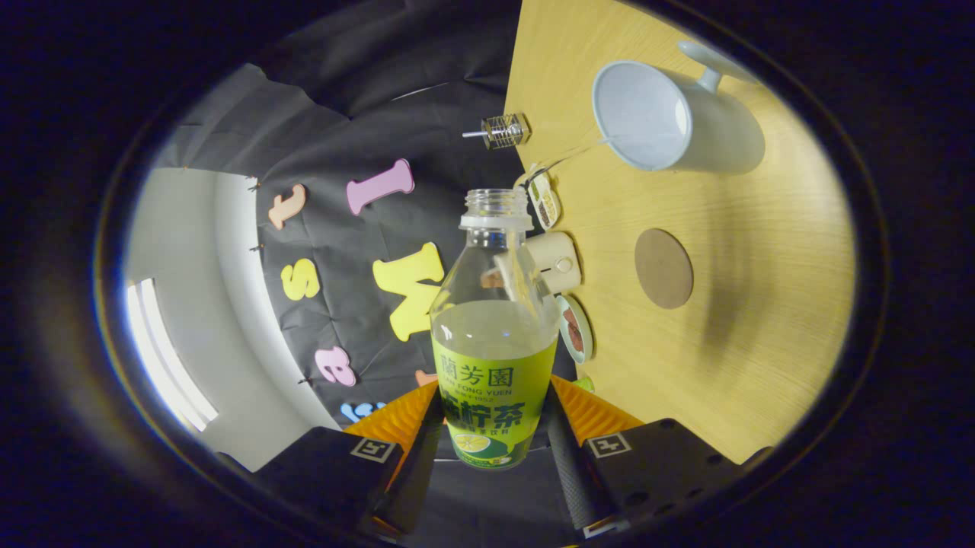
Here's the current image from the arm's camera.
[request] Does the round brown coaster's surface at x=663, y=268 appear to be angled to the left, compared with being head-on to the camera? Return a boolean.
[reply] True
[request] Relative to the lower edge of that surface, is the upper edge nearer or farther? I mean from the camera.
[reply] Nearer
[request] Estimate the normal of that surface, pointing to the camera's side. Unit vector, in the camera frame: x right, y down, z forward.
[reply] (-0.96, 0.26, 0.10)
